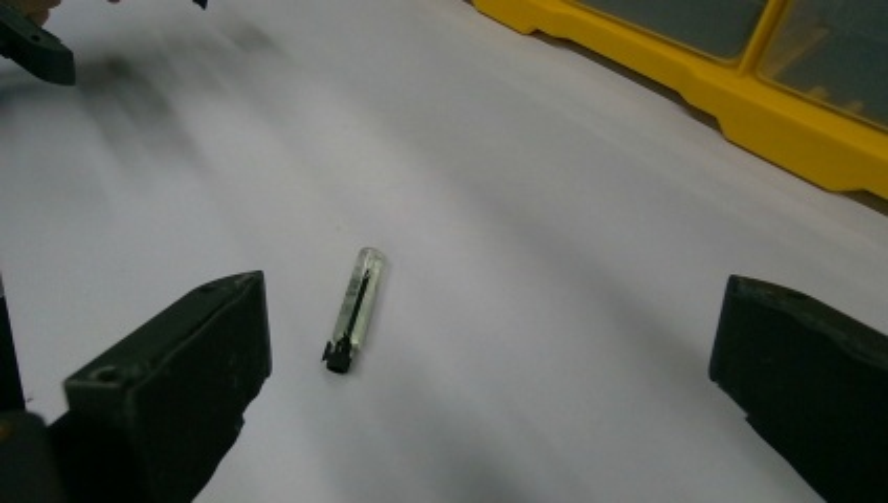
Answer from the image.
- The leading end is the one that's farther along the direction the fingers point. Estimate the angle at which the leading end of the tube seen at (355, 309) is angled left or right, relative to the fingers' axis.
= 11° right.
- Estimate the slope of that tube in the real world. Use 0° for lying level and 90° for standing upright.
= 1°.
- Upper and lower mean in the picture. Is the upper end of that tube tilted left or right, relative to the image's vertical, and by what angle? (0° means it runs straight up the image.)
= 17° right.
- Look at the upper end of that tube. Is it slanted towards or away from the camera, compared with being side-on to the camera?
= Away.
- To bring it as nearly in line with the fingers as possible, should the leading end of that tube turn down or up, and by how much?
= Turn it 37° down.
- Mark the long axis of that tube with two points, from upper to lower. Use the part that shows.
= (374, 248) and (336, 372)
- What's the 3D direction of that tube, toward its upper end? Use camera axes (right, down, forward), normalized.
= [0.16, -0.81, 0.56]
